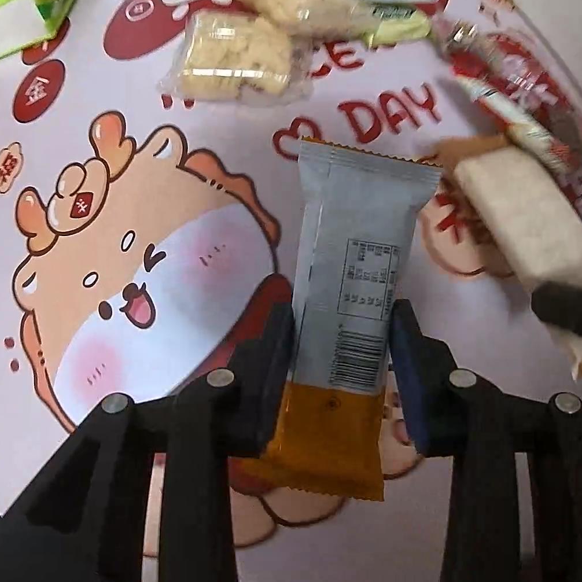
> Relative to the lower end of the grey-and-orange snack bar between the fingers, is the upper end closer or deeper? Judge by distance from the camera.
closer
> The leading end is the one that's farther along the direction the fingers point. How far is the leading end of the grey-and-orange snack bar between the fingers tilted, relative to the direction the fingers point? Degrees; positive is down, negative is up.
-67
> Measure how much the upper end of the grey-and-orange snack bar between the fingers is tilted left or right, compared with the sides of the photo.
8 degrees right
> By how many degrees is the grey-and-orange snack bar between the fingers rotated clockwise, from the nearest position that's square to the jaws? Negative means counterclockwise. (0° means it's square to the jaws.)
8
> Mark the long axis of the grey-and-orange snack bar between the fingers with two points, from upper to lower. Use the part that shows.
369,144 and 317,497
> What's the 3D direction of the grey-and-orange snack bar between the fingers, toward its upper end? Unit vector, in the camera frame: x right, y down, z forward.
(0.14, -0.99, -0.08)
